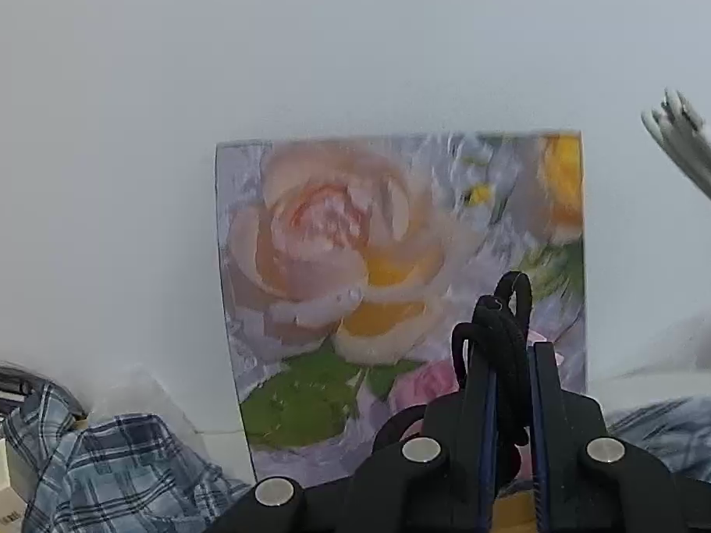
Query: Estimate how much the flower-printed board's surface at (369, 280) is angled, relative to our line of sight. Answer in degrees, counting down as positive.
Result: 7
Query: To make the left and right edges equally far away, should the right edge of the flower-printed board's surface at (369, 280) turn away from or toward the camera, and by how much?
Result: Turn it away from the camera by 2°.
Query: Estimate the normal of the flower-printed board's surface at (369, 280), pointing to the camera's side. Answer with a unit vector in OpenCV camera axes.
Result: x=-0.07, y=0.09, z=-0.99
